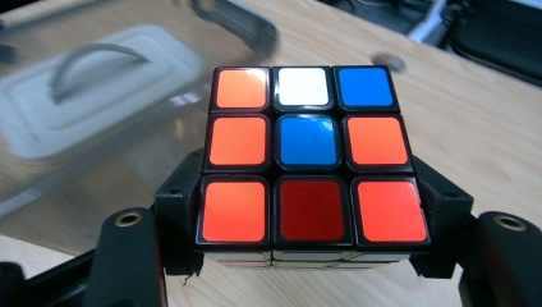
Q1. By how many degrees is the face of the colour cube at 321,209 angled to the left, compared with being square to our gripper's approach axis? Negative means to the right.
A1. 3

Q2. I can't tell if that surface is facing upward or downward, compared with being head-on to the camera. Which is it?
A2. Up

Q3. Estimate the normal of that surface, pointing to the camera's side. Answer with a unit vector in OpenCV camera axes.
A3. (-0.03, -0.43, -0.90)

